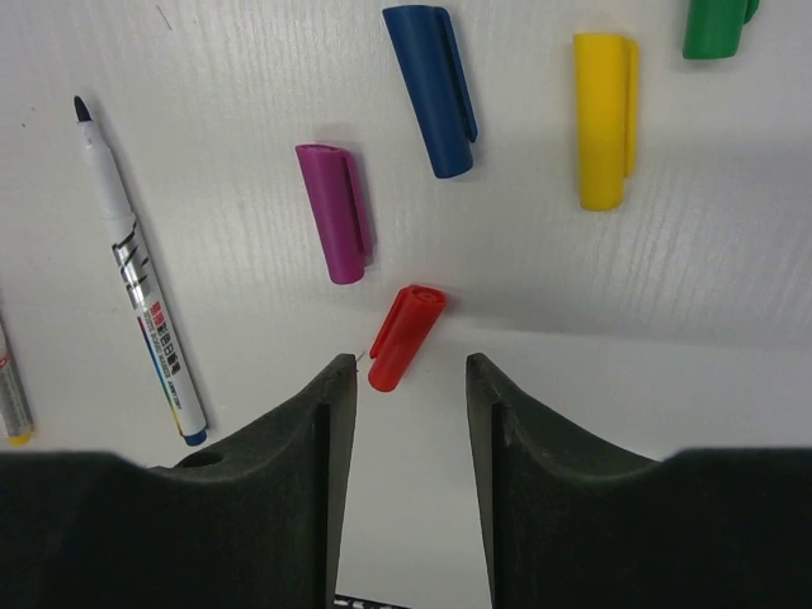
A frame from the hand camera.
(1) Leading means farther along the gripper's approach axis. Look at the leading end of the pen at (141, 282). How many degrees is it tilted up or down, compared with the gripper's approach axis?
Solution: 68 degrees up
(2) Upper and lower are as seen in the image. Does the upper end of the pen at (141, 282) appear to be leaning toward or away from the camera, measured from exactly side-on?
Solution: toward
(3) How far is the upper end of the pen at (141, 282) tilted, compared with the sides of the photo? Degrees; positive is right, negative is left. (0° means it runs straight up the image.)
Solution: -19
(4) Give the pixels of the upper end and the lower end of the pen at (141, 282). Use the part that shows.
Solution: (77, 96) and (198, 444)
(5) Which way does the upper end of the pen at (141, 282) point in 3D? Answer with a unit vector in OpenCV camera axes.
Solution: (-0.06, -0.88, -0.47)
